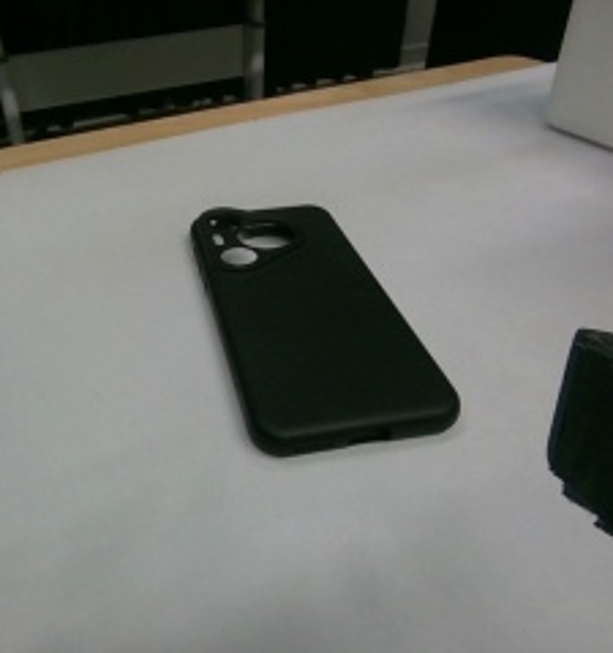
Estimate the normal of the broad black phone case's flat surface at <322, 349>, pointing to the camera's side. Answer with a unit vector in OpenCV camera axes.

(0.08, -0.78, -0.62)

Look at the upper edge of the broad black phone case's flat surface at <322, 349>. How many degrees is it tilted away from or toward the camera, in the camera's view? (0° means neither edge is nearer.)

away by 49°

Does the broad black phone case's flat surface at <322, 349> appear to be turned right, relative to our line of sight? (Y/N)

Y

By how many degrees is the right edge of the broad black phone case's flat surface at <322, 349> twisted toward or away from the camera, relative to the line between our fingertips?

toward by 1°

